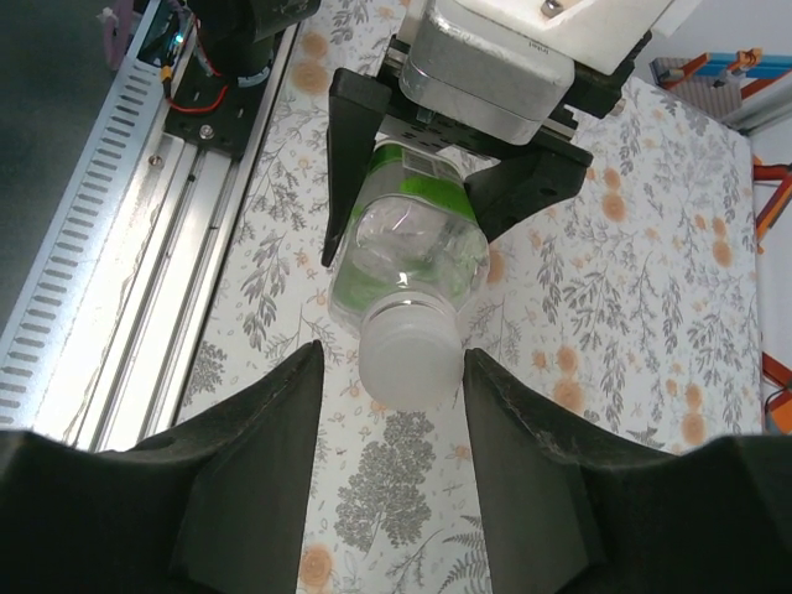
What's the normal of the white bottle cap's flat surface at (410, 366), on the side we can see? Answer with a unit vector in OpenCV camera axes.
(0.04, 0.47, -0.88)
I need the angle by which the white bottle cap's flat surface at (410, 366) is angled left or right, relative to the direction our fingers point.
3 degrees right
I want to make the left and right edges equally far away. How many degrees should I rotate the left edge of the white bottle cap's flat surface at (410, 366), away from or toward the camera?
turn it 5 degrees away from the camera
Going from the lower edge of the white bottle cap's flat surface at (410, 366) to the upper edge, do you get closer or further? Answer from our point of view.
closer
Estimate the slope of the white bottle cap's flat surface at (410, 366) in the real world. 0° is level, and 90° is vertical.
45 degrees
